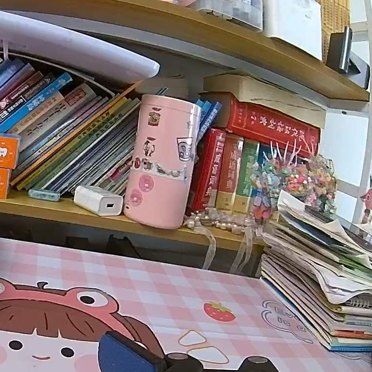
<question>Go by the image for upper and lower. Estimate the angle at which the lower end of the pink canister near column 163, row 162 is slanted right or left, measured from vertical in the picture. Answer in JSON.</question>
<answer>{"direction": "left", "degrees": 7}</answer>
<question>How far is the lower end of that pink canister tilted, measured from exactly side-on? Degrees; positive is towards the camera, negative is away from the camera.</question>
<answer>-3</answer>
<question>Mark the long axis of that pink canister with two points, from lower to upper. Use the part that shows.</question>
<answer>column 153, row 227 and column 169, row 97</answer>
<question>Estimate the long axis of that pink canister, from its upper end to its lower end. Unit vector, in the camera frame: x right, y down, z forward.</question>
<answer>[-0.18, 0.98, 0.10]</answer>
